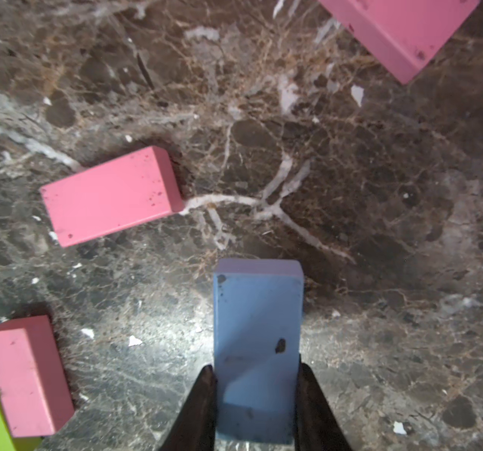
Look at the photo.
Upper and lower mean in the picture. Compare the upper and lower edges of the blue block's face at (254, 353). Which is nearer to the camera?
The upper edge
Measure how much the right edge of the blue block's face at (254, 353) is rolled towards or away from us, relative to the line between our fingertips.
1° towards us
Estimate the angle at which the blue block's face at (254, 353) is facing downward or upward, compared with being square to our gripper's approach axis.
18° upward
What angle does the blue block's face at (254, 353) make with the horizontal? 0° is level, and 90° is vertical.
5°
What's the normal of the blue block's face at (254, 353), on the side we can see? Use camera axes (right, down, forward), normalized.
(-0.06, 0.13, -0.99)
